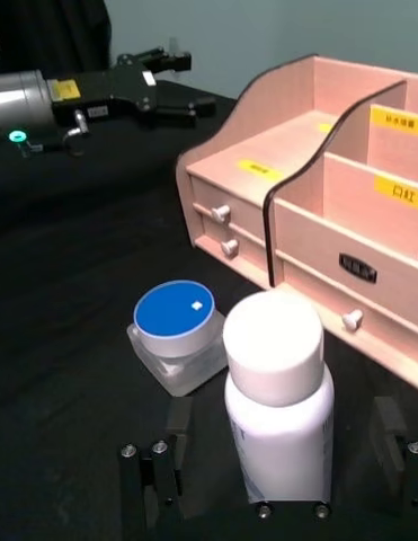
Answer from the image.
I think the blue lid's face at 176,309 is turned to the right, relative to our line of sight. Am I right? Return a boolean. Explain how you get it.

Normal (right, down, forward): x=-0.15, y=-0.76, z=-0.64
Result: false

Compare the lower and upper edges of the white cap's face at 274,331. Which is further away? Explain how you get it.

Normal (right, down, forward): x=-0.21, y=-0.64, z=-0.74
Result: the upper edge

